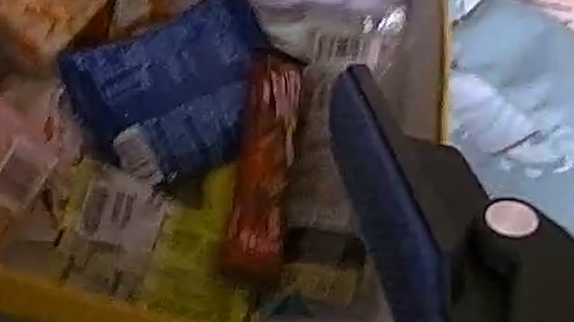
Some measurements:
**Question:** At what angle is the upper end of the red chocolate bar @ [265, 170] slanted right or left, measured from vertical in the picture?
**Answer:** Right by 8°.

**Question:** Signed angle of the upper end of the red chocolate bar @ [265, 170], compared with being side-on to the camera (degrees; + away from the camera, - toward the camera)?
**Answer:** 22

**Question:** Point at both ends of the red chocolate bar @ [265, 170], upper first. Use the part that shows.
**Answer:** [280, 52] and [247, 287]

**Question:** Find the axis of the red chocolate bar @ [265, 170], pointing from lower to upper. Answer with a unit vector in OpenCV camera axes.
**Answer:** x=0.10, y=-0.92, z=0.38

